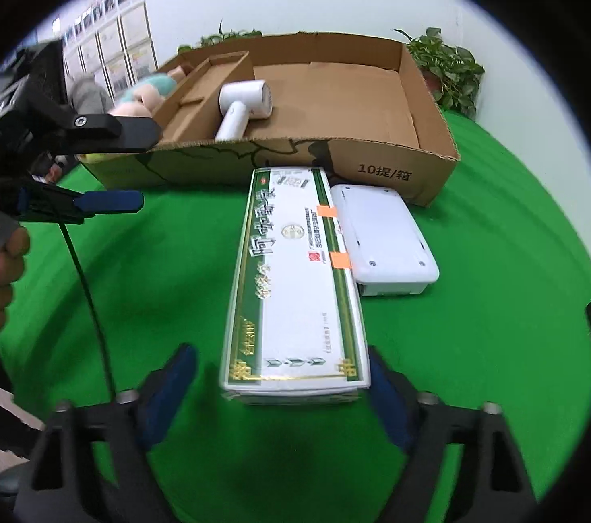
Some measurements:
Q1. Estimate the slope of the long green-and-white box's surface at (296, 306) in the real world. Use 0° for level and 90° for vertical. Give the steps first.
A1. Normal (right, down, forward): x=0.00, y=-0.64, z=-0.77
Up: x=-0.01, y=-0.65, z=-0.76
Result: 1 degree

